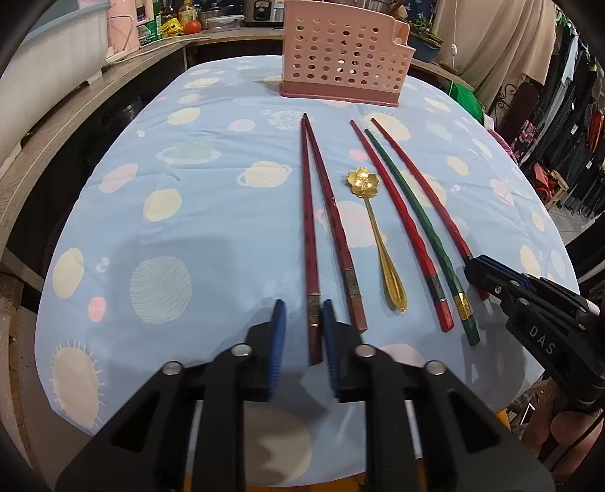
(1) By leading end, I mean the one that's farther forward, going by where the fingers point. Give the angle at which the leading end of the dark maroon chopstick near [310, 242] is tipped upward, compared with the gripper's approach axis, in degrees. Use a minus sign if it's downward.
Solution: 44
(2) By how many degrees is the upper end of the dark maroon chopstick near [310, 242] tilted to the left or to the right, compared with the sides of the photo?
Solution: To the left by 3°.
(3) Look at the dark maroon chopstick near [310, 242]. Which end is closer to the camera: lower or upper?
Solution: The lower end.
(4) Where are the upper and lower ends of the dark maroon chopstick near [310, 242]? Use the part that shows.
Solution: [302, 118] and [316, 365]
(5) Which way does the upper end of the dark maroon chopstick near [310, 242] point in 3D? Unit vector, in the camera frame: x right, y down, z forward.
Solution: x=-0.03, y=-0.86, z=0.51
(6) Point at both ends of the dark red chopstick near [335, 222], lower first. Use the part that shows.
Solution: [361, 332] and [304, 113]
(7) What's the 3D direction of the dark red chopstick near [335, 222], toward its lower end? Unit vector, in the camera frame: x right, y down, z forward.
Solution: x=0.13, y=0.85, z=-0.51
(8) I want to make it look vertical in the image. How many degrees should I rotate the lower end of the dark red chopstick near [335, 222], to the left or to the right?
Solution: Turn it to the left by 15°.
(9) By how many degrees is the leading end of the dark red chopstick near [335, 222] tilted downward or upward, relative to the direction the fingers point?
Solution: Upward by 44°.
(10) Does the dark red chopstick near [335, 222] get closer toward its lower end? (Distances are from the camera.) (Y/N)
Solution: Y
